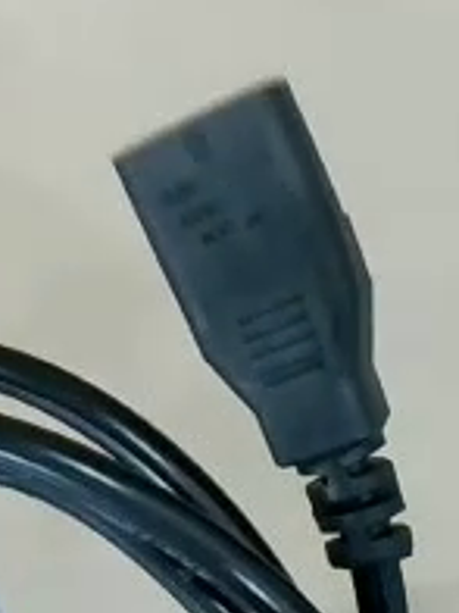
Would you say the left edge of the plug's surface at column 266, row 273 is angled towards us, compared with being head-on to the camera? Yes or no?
No
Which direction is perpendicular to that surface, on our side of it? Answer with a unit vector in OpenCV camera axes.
x=-0.21, y=0.13, z=-0.97
